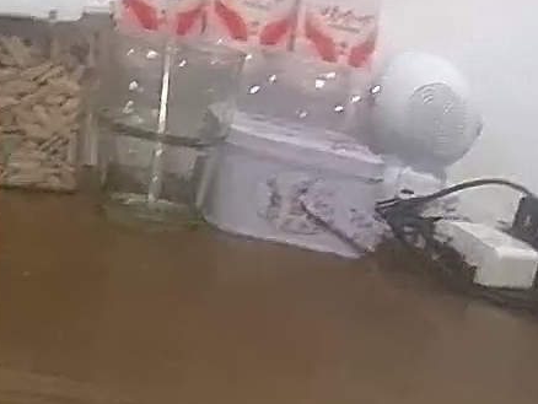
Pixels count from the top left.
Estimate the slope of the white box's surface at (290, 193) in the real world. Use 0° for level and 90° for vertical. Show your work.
Normal (right, down, forward): x=0.18, y=0.17, z=-0.97
Up: x=0.21, y=-0.95, z=-0.23
Result: 84°.

